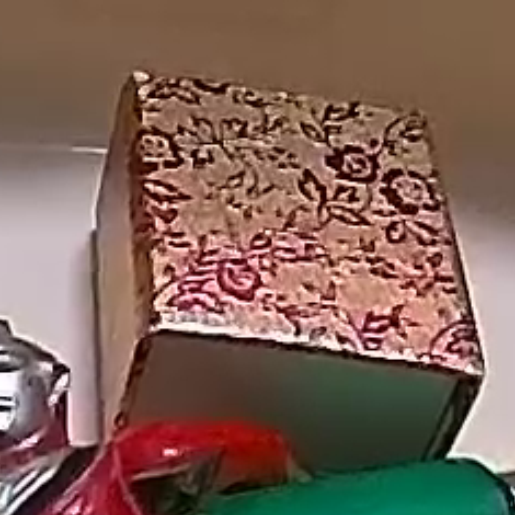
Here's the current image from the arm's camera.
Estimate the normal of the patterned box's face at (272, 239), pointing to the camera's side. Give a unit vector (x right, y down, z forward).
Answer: (0.20, -0.69, -0.69)
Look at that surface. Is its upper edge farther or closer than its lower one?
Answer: farther
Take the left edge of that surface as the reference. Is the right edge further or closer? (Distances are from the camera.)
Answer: further
